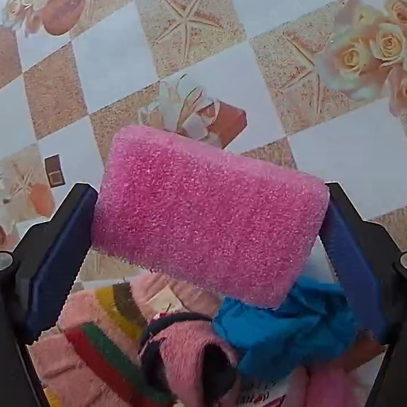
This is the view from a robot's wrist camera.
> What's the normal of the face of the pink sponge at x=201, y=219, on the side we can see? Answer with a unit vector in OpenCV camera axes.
[-0.11, 0.21, -0.97]
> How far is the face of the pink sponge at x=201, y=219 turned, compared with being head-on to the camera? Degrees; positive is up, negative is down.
-15
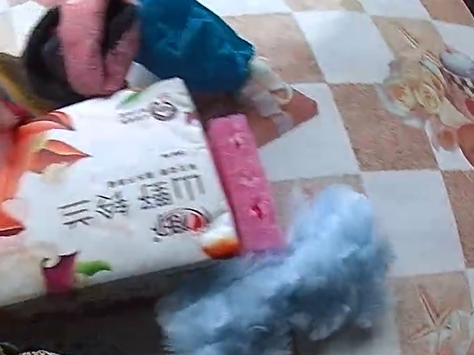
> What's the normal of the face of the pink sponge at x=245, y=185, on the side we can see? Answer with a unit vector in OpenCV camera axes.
[0.17, -0.39, -0.90]
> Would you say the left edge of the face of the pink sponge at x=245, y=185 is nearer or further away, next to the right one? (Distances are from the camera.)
Nearer.
